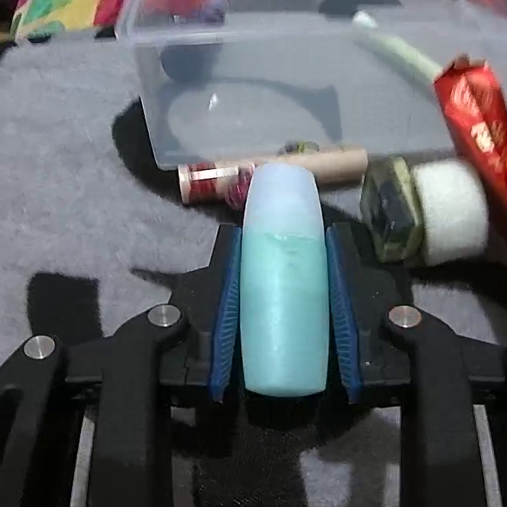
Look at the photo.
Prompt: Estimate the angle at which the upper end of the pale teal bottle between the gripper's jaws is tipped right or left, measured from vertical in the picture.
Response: 2° left.

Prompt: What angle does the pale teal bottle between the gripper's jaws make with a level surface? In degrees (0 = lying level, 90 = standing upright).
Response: 1°.

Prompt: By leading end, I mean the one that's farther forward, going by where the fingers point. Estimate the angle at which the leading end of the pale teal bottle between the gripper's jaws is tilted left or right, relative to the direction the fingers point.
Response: 2° left.

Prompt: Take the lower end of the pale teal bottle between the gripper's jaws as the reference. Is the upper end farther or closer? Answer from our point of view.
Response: Farther.

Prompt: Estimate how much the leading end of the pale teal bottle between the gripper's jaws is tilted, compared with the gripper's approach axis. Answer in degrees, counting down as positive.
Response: -29

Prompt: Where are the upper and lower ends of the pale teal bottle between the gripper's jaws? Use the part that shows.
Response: (279, 162) and (286, 397)

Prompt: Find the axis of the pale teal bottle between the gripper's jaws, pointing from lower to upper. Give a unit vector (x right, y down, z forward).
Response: [0.02, -0.87, 0.49]

